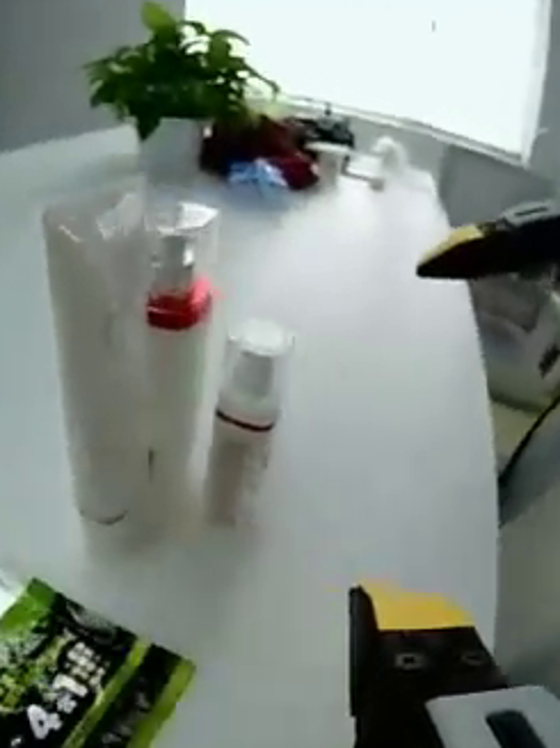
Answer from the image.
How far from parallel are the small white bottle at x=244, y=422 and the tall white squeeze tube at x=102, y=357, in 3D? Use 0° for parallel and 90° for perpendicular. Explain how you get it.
Ends: upper x=264, y=321; lower x=221, y=523
Axis, lower to upper (right, down, forward): (0.20, -0.86, -0.47)
Other ends: upper x=98, y=191; lower x=110, y=523
Other axis, lower to upper: (0.18, -0.82, -0.54)
Result: 5 degrees.
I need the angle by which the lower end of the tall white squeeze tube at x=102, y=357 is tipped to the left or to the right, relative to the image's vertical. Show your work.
Ends: lower x=110, y=523; upper x=98, y=191
Result: 2 degrees to the right.
